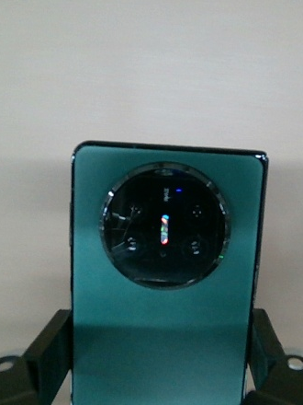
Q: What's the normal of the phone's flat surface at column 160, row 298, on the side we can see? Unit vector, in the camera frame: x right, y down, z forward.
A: (-0.09, 0.24, -0.97)
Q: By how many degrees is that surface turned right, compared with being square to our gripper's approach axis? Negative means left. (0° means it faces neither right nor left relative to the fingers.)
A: 0
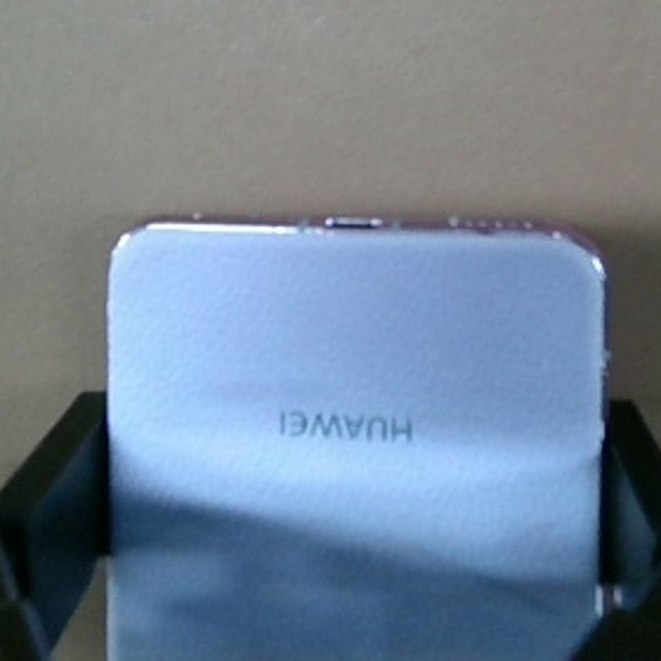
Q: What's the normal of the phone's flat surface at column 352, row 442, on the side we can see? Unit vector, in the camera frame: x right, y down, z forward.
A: (-0.17, 0.24, -0.96)
